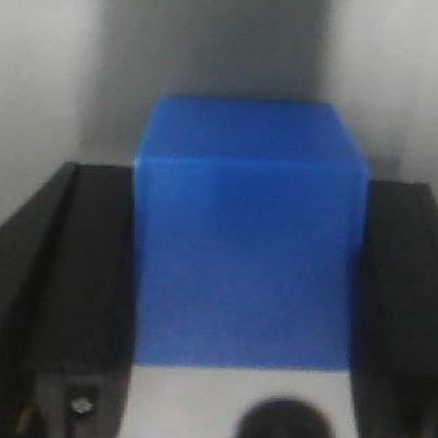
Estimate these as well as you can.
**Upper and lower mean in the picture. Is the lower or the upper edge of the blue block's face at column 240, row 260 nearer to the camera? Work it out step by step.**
Normal (right, down, forward): x=0.01, y=0.37, z=-0.93
Result: Upper

